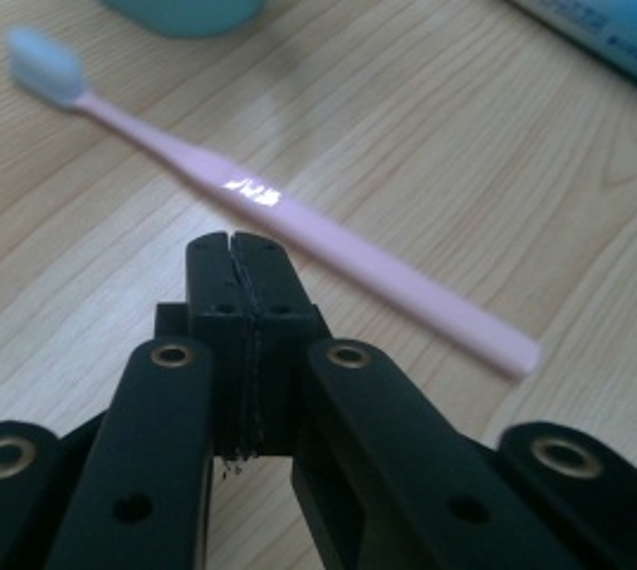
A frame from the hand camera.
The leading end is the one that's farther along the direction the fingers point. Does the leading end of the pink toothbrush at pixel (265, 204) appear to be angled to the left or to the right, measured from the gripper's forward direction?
Left
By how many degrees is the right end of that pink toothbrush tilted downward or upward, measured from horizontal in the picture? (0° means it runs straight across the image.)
31° down
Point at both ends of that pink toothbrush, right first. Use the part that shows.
(537, 365) and (2, 50)
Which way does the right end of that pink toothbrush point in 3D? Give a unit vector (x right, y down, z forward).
x=0.85, y=0.52, z=0.08
